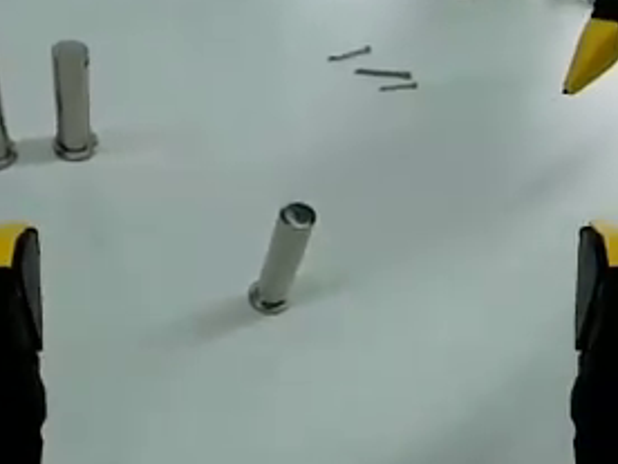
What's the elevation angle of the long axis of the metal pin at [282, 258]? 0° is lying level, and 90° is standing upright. 89°
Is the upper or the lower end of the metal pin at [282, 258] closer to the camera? The upper end
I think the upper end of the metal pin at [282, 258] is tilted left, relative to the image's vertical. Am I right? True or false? False
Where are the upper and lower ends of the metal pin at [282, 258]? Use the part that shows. [302, 203] and [263, 312]
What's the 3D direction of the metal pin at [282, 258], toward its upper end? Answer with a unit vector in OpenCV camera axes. (0.23, -0.62, -0.75)
